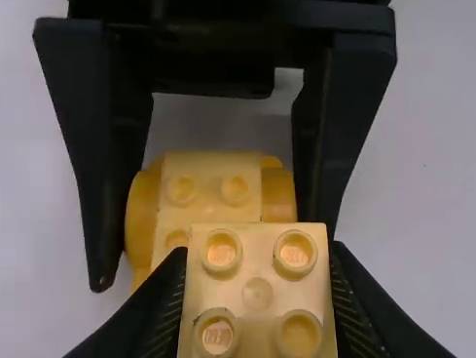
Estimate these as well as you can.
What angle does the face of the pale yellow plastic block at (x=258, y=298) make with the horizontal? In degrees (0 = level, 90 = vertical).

2°

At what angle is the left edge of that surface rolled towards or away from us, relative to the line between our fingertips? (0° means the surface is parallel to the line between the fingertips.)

towards by 1°

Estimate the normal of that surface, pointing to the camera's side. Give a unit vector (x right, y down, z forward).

(-0.03, -0.38, -0.92)

